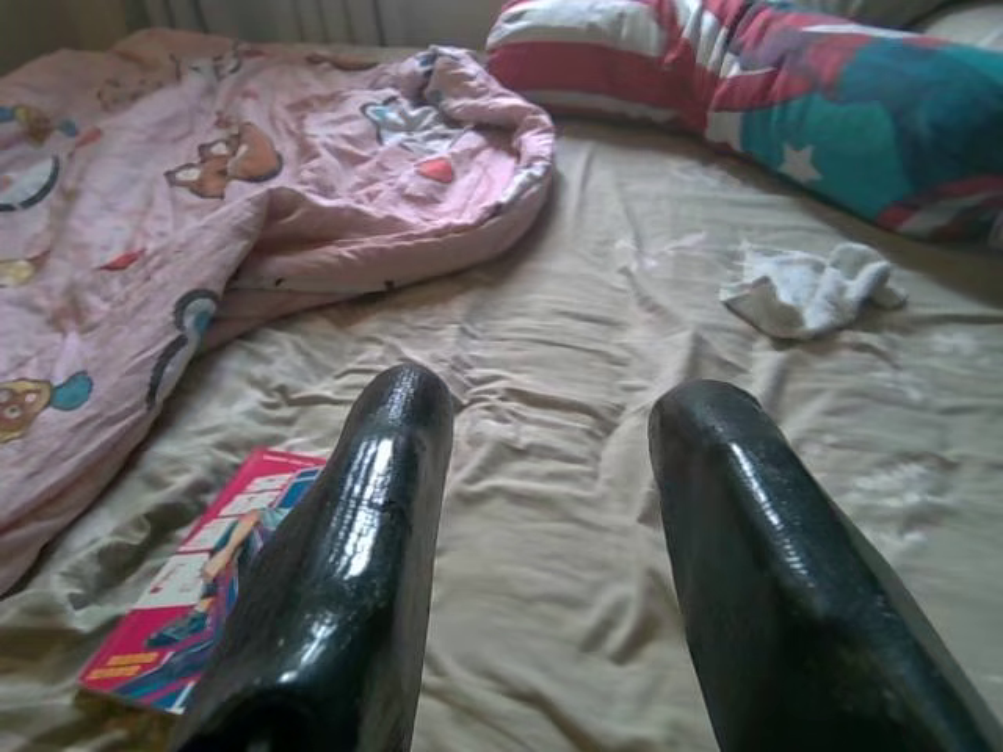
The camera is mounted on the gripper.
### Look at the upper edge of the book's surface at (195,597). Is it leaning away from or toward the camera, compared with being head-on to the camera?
away

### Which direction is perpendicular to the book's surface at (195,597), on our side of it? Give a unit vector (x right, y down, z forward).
(-0.05, -0.78, -0.63)

